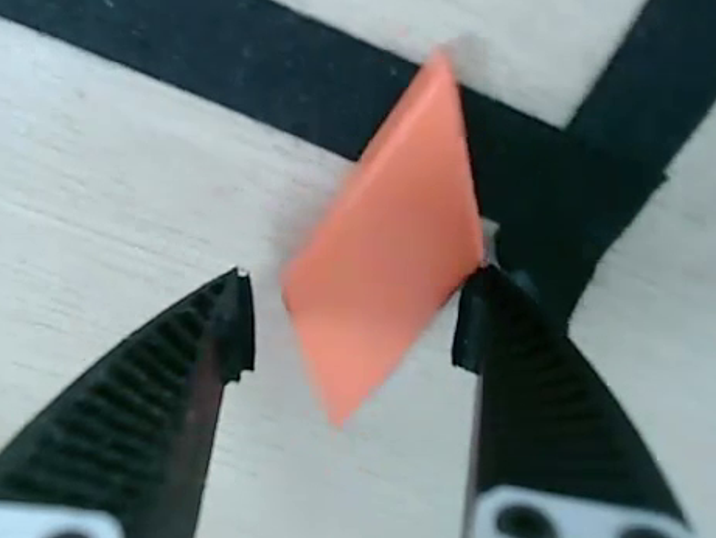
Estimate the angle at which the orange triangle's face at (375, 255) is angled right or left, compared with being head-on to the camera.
1 deg left
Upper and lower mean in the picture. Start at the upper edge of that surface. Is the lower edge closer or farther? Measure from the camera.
farther
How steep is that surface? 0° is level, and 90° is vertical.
3 deg
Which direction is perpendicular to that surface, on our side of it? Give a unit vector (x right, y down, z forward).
[-0.04, 0.57, -0.82]
